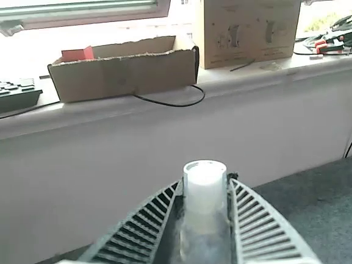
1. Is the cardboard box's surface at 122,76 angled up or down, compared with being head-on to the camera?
down
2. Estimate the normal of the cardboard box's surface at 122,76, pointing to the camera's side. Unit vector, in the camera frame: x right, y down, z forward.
[0.16, 0.57, -0.81]
